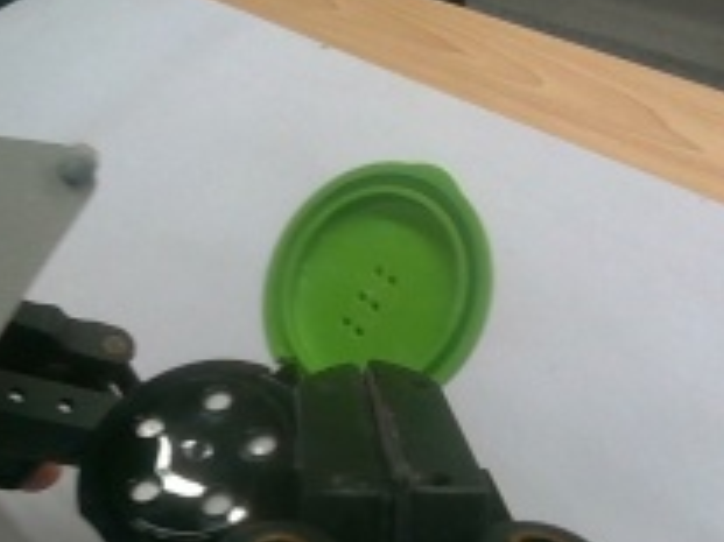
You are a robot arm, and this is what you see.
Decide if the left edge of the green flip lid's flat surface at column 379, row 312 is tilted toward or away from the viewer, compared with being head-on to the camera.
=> Away
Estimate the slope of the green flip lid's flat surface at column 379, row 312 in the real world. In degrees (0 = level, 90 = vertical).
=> 48°
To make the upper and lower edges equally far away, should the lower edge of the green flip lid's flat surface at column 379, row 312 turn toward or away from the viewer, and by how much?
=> Turn it 3° toward the viewer
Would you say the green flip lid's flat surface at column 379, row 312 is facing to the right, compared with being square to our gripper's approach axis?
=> No
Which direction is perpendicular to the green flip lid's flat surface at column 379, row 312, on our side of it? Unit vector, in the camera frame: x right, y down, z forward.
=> [-0.41, 0.00, -0.91]
